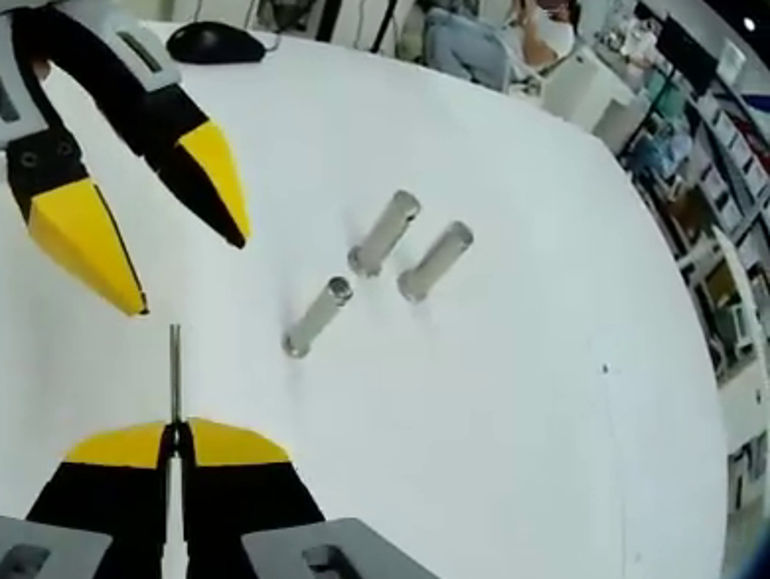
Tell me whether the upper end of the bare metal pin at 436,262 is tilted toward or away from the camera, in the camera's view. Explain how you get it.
Ends: upper 467,227; lower 404,296
Axis, lower to upper (right, down, forward): (0.50, -0.51, -0.70)
Result: toward the camera
